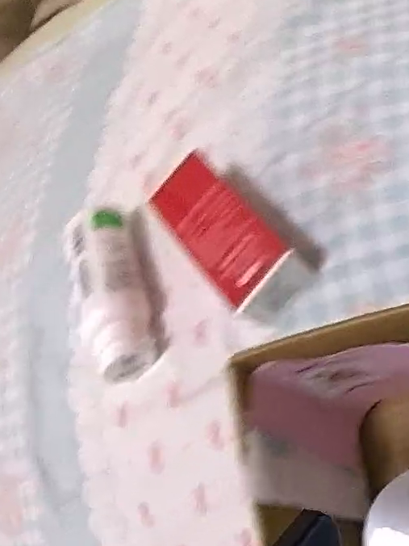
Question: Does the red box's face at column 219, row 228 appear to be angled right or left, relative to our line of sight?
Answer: left

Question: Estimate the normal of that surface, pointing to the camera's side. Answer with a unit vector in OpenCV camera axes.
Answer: [-0.55, -0.31, -0.78]

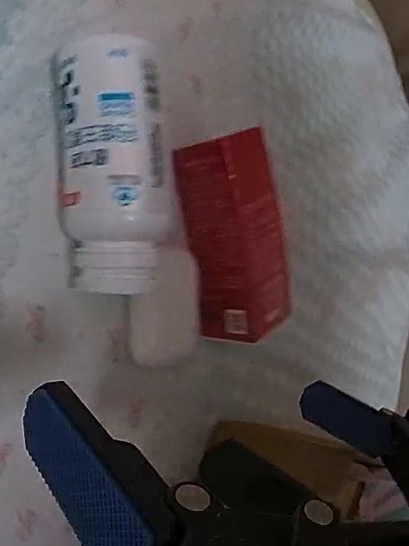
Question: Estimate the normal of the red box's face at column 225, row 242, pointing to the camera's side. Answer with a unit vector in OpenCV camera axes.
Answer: [-0.56, 0.27, -0.79]

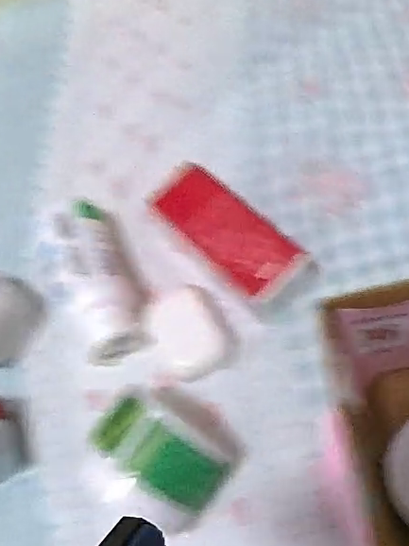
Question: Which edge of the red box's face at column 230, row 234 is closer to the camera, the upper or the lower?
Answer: the lower edge

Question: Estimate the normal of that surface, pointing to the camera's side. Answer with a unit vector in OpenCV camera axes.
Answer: [-0.20, -0.43, -0.88]

